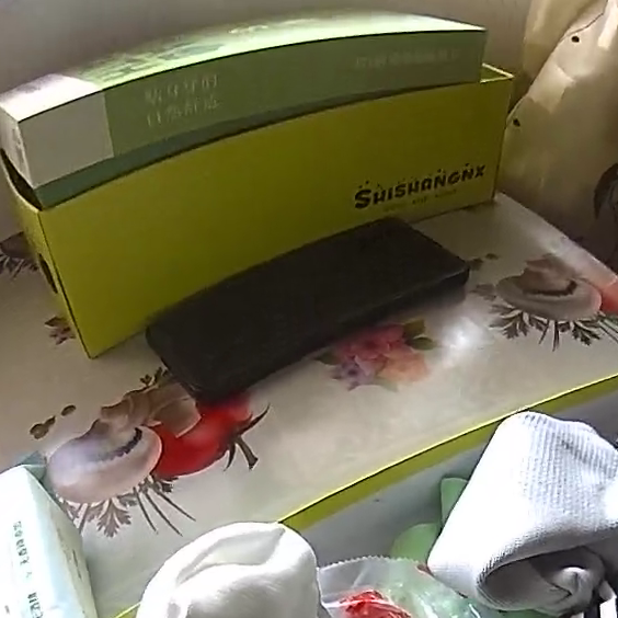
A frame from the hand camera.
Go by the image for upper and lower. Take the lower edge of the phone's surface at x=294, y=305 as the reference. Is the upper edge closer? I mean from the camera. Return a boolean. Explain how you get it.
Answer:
Normal (right, down, forward): (-0.08, -0.78, -0.62)
Result: false
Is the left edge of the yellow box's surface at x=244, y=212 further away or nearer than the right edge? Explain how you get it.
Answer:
Normal (right, down, forward): (0.50, 0.50, -0.71)
Result: nearer
